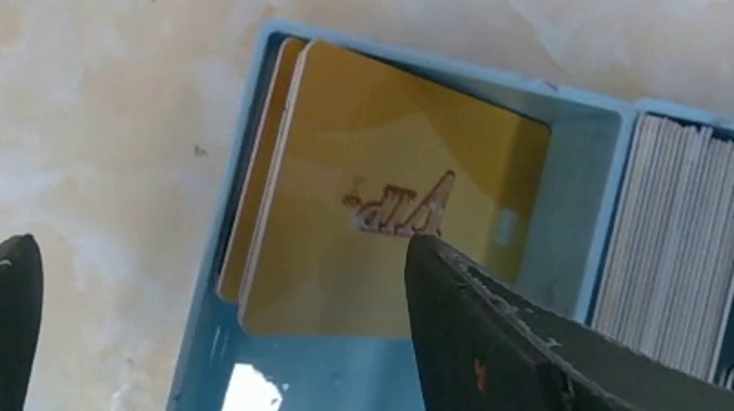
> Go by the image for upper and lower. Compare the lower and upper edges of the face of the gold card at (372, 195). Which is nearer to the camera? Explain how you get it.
Normal (right, down, forward): x=0.66, y=0.21, z=-0.72
Result: Upper.
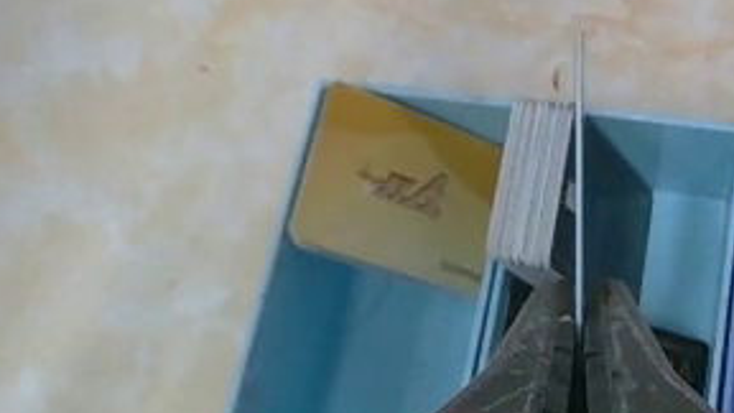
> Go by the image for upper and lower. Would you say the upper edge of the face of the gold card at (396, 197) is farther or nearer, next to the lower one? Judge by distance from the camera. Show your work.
Normal (right, down, forward): x=0.45, y=-0.14, z=-0.88
Result: Farther.
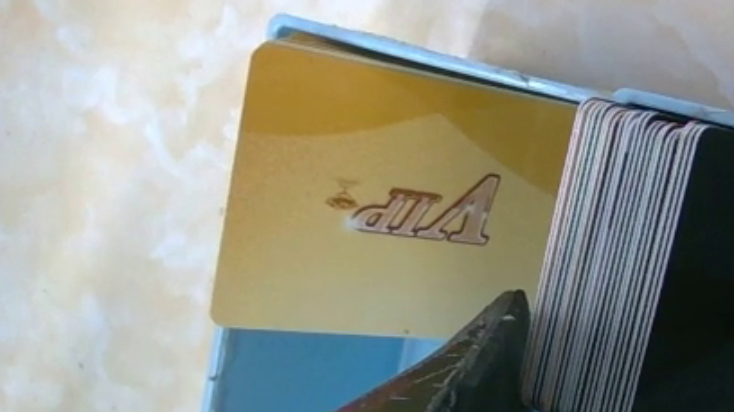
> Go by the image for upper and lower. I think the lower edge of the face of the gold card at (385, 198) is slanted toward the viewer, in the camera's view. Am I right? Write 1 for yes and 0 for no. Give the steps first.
Normal (right, down, forward): x=0.12, y=0.23, z=-0.97
Result: 0
